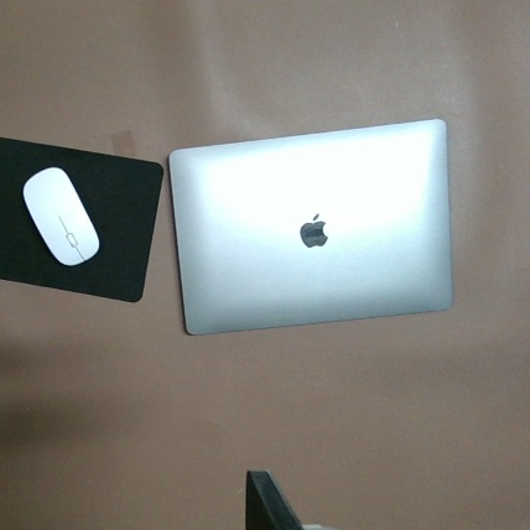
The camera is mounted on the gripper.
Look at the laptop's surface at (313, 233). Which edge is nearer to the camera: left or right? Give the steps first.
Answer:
Normal (right, down, forward): (0.20, 0.05, -0.98)
Result: left
